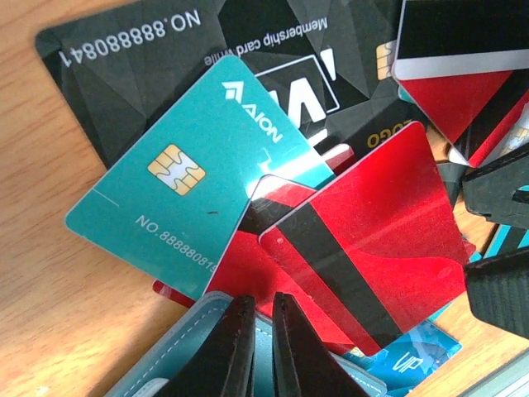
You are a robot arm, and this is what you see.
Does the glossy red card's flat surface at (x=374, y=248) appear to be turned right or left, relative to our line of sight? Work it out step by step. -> Normal (right, down, forward): [0.31, 0.43, -0.85]
Result: Right
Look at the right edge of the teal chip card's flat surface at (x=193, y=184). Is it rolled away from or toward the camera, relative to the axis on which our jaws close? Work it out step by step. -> Normal (right, down, forward): [0.28, 0.46, -0.84]
Line between the fingertips: [1.00, 0.01, -0.01]
Result: Away
